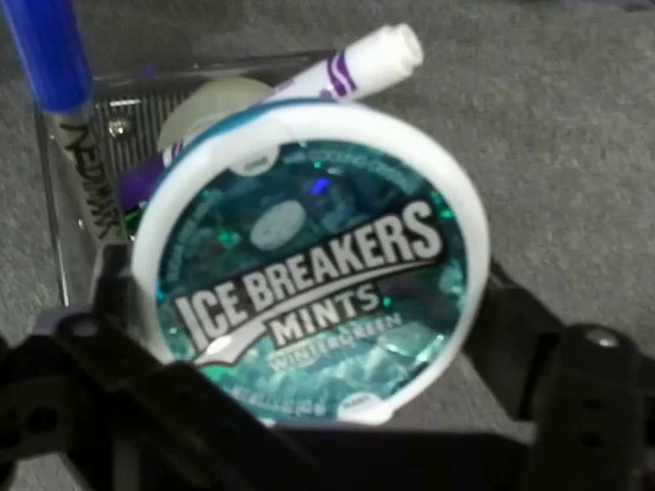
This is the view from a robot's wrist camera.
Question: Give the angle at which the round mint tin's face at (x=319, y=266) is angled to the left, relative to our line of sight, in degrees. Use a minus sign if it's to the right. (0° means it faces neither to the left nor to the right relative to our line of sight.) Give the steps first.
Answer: Normal (right, down, forward): x=0.18, y=0.42, z=-0.89
Result: -11

